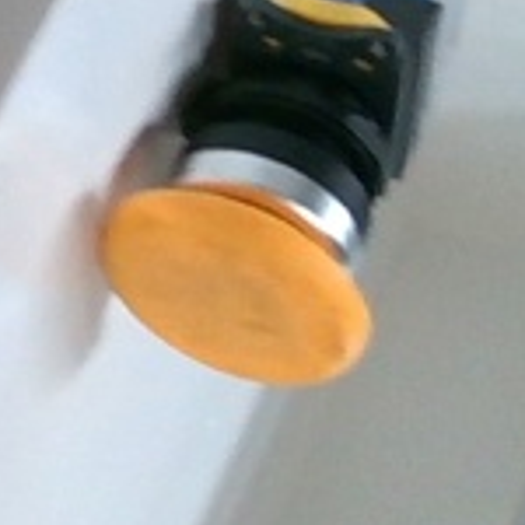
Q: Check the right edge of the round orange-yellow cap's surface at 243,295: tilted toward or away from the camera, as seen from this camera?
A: toward
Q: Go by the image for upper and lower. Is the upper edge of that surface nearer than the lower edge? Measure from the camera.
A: yes
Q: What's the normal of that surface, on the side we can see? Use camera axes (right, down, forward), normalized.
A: [-0.31, 0.70, -0.64]
